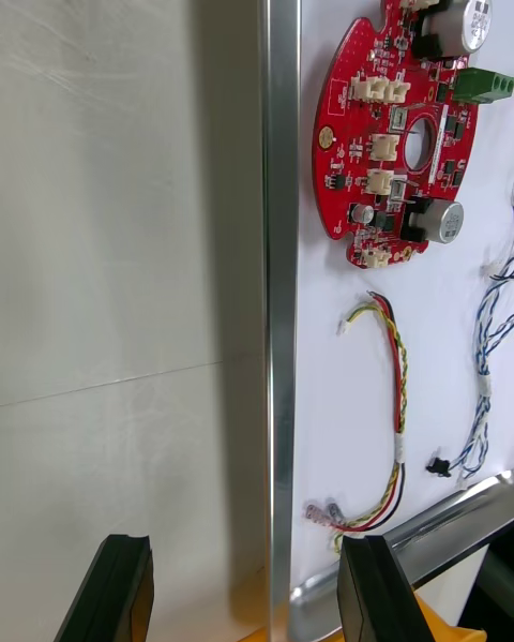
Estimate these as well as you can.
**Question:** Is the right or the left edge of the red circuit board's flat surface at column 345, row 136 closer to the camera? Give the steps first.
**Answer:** Normal (right, down, forward): [0.49, 0.32, -0.81]
Result: the left edge

